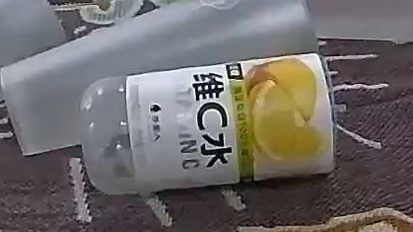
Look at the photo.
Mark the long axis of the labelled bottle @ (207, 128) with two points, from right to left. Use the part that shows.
(333, 112) and (81, 144)
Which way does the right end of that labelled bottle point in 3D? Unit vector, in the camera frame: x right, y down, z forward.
(0.99, -0.13, -0.03)
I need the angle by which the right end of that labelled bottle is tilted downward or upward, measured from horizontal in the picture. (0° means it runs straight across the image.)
7 deg upward.
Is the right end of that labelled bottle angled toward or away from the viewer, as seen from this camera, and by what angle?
2 deg toward the viewer.
